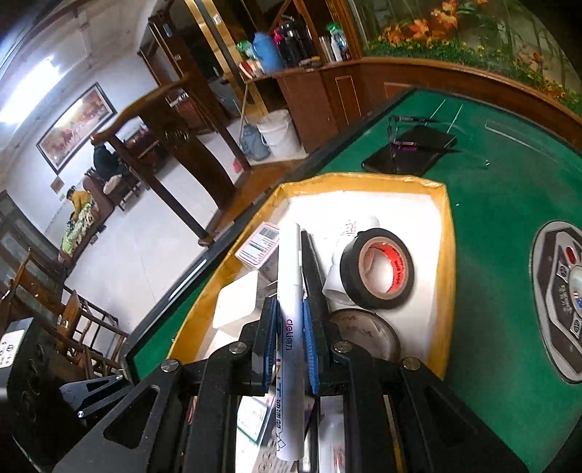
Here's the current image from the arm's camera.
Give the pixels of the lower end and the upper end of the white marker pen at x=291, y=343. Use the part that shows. x=291, y=461 and x=290, y=222
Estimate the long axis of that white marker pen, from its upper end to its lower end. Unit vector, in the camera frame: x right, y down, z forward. [0.00, 0.87, -0.49]
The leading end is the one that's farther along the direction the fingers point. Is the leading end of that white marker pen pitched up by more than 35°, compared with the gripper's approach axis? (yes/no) yes
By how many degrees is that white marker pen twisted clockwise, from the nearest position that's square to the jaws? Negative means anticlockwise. 0
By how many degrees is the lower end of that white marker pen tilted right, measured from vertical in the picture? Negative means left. 0
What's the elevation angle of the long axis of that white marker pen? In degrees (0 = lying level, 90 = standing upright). 9°
